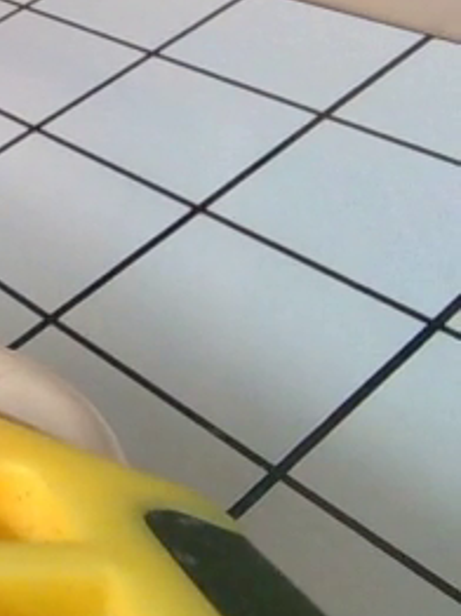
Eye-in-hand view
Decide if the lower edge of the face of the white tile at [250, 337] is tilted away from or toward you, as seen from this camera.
Toward me.
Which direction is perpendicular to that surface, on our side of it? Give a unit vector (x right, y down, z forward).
(0.09, -0.70, -0.70)
